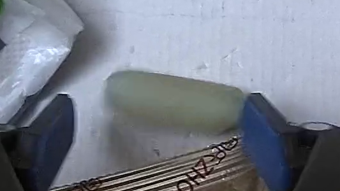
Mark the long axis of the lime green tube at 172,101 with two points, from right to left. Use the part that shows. 240,116 and 105,85
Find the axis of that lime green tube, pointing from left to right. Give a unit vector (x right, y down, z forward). [0.97, 0.22, -0.09]
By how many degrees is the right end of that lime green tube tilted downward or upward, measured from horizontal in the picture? Down by 13 degrees.
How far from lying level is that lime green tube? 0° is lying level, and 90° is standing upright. 0 degrees.
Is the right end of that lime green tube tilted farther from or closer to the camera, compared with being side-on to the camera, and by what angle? Closer by 5 degrees.
